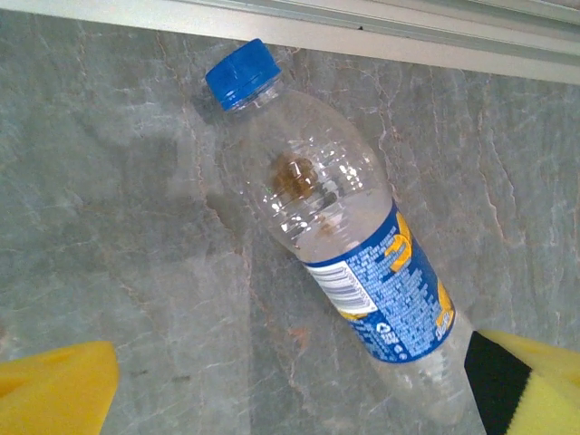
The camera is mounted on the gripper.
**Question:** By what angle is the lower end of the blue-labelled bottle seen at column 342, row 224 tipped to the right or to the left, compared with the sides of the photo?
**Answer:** 35 deg right

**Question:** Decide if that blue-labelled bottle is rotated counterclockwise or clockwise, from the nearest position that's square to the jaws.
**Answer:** CCW

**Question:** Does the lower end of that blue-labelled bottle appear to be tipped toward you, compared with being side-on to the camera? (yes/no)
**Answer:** no

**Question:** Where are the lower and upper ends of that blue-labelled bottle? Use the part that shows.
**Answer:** column 471, row 412 and column 226, row 57

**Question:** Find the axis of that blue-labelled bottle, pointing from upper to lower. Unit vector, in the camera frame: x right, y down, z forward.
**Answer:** (0.57, 0.79, 0.21)

